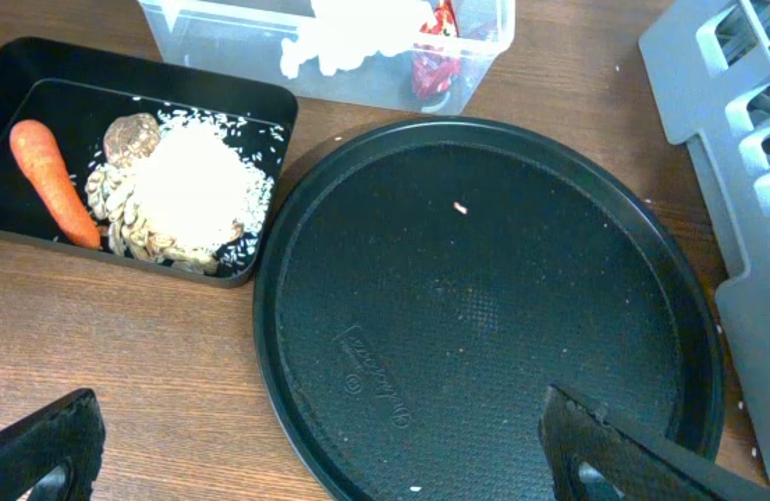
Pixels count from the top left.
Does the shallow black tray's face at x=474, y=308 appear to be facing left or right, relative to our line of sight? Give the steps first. Normal (right, down, forward): [0.19, -0.41, -0.89]
Result: right
